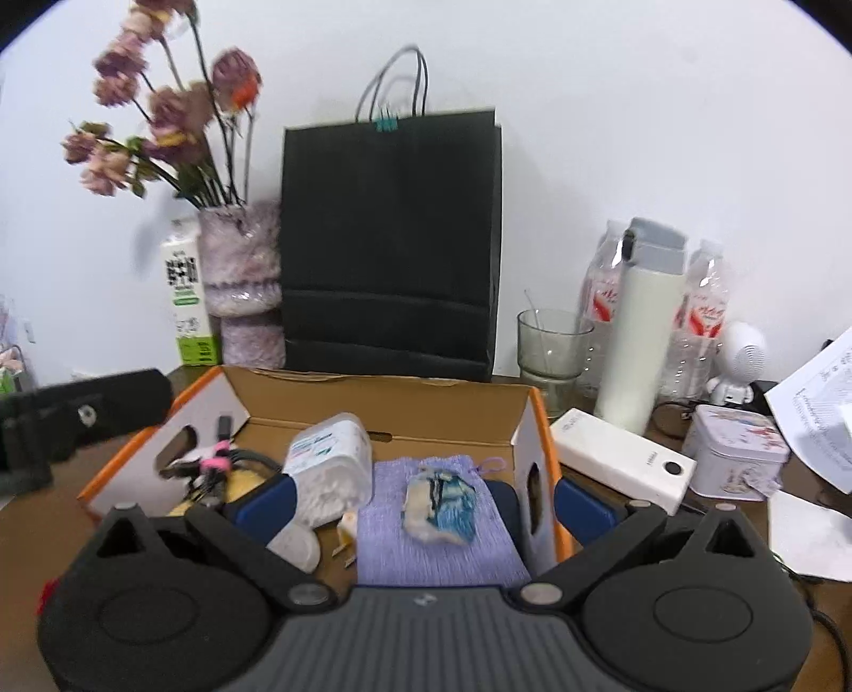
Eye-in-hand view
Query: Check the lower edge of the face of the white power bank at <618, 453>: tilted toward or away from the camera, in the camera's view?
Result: toward the camera
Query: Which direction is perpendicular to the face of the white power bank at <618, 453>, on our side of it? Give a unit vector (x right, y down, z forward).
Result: [-0.05, -0.90, -0.44]
